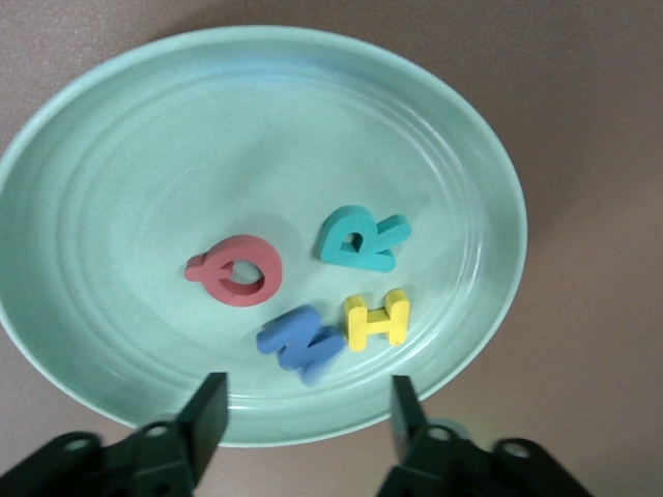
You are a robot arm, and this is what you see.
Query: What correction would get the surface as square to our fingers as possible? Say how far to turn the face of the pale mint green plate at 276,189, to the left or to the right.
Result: turn it 8 deg to the left
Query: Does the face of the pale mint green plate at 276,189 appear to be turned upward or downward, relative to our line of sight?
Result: downward
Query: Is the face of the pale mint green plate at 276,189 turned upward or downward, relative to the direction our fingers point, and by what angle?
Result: 31 deg downward
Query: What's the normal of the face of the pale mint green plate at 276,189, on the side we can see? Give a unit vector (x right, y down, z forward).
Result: (0.12, 0.58, -0.81)
